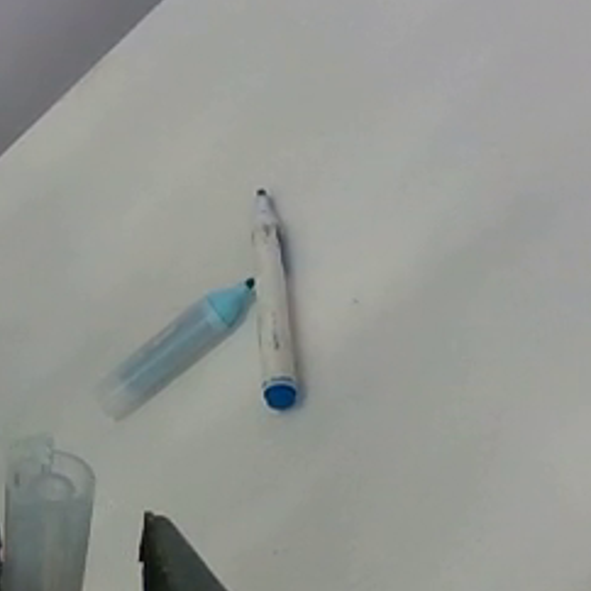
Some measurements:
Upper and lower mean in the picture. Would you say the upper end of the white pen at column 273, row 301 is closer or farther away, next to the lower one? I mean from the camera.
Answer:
farther away
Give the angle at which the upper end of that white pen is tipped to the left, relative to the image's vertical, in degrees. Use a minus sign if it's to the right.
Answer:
4
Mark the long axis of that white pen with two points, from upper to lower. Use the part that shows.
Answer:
column 264, row 190 and column 281, row 409
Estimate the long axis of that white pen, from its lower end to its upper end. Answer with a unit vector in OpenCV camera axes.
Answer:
(-0.08, -0.76, 0.65)
